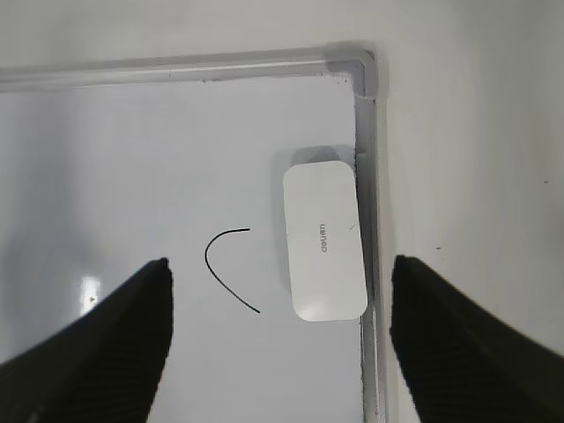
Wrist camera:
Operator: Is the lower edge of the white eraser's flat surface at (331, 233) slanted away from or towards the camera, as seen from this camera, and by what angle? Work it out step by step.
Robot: Normal (right, down, forward): (-0.16, -0.12, -0.98)
Result: 4° towards the camera
